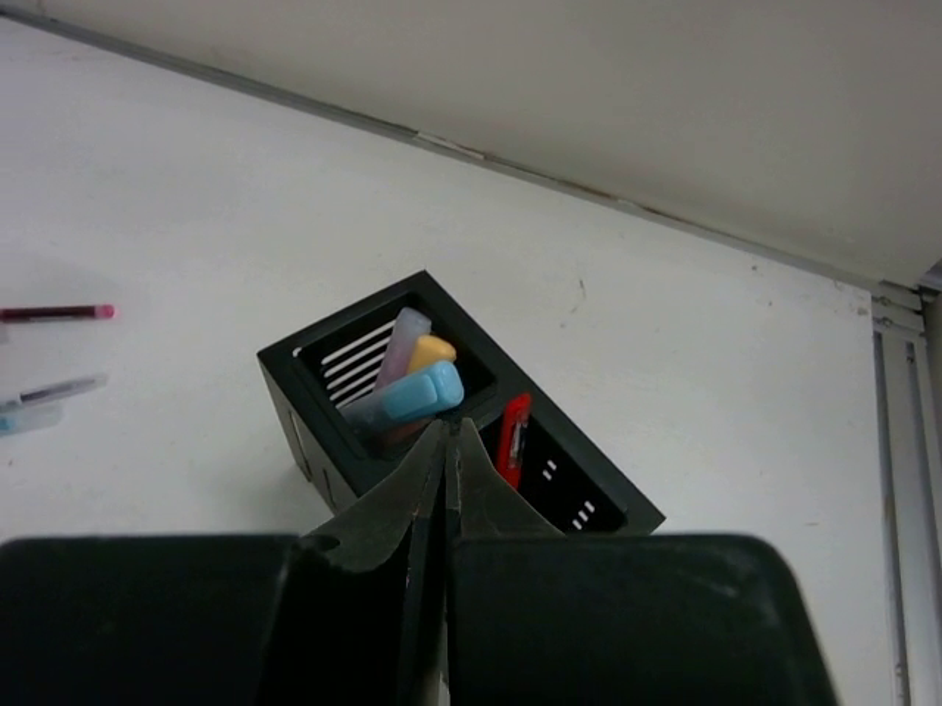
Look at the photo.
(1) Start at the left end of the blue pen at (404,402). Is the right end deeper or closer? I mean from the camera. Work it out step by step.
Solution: Ends: right (460,379); left (346,425)
Axis, left to right (right, down, forward): x=0.72, y=-0.32, z=-0.62
Result: closer
